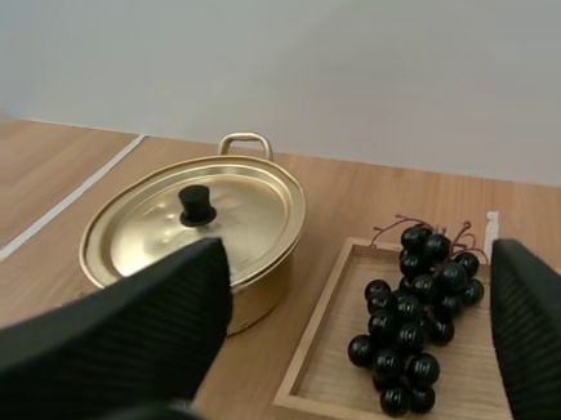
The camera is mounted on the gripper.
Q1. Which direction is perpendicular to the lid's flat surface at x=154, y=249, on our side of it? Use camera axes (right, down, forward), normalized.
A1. x=-0.14, y=-0.76, z=-0.63

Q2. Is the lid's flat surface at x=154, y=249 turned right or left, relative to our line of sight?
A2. left

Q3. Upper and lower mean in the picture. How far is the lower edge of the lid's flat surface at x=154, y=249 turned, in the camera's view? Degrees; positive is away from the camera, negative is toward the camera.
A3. -49

